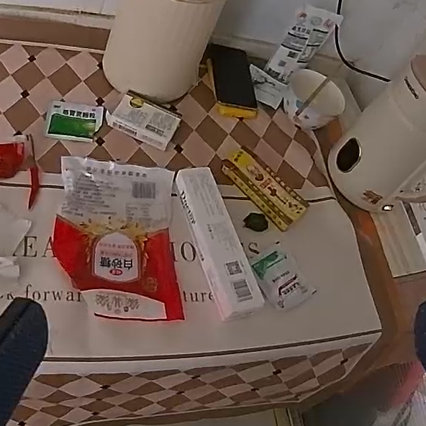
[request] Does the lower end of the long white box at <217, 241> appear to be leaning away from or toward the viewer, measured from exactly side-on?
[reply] Toward
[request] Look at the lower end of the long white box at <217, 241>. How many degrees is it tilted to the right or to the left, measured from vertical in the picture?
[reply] Right by 20 deg
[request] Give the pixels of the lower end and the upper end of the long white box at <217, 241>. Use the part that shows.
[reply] <245, 316> and <190, 166>
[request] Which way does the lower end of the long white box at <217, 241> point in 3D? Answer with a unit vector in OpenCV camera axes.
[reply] [0.31, 0.85, -0.42]
